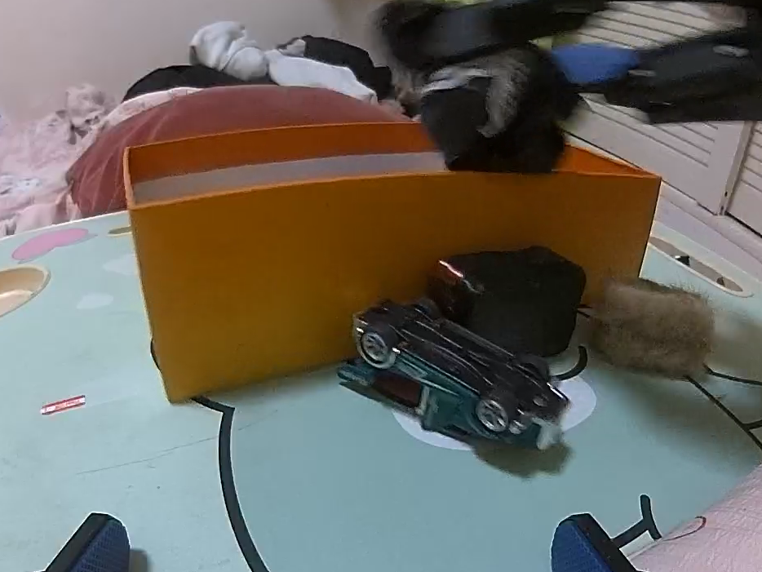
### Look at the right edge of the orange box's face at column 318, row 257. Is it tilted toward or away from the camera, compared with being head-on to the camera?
away

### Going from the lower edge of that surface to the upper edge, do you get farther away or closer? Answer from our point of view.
closer

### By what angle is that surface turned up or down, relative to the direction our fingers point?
23 degrees down

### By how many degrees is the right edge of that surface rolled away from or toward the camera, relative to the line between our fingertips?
22 degrees away

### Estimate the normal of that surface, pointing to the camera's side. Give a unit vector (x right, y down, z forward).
[0.43, 0.44, -0.79]

